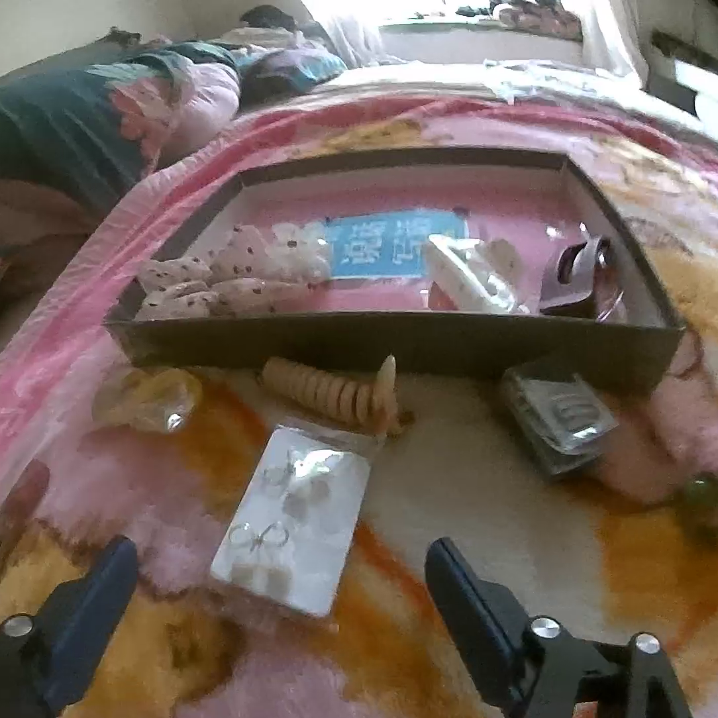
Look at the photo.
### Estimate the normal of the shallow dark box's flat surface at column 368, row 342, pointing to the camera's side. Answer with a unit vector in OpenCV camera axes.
(-0.18, 0.73, -0.66)

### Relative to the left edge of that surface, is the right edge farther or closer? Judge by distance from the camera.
closer

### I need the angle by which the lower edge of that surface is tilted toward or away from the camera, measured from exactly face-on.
45° away

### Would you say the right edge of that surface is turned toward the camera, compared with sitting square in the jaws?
yep

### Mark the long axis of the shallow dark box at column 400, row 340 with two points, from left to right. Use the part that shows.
column 109, row 350 and column 683, row 367

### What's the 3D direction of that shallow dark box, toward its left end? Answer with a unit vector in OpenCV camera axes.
(-0.97, -0.02, 0.23)

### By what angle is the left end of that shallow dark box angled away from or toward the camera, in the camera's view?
13° away

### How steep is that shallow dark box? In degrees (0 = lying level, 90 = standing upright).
0°

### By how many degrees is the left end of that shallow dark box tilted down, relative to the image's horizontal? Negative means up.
-2

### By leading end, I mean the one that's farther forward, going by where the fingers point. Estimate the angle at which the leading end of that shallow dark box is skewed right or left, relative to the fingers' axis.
66° left

